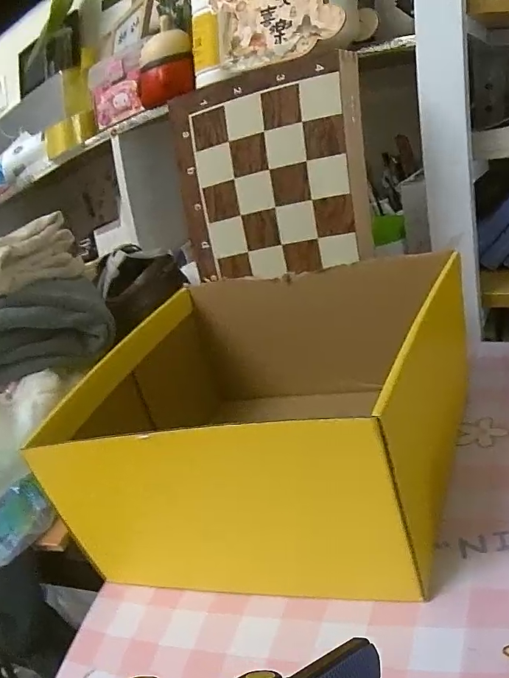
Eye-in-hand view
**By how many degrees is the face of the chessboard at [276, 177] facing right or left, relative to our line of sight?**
24 degrees left

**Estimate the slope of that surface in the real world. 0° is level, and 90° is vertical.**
90 degrees

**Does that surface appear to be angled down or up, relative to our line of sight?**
Down

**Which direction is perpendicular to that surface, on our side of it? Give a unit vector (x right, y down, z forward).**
x=-0.40, y=0.43, z=-0.81

